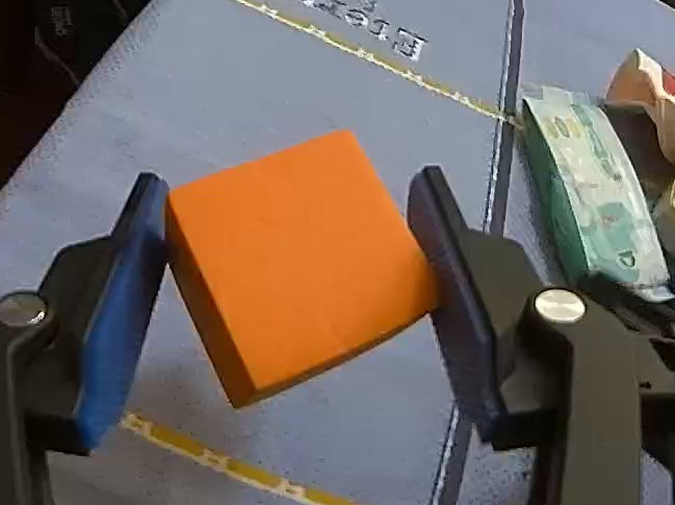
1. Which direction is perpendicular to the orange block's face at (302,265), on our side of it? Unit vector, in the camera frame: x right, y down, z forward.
(0.18, -0.44, -0.88)
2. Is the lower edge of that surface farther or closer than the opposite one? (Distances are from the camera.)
closer
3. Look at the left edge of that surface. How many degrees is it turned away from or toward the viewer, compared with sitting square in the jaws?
7° toward the viewer
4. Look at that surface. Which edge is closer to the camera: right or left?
the left edge
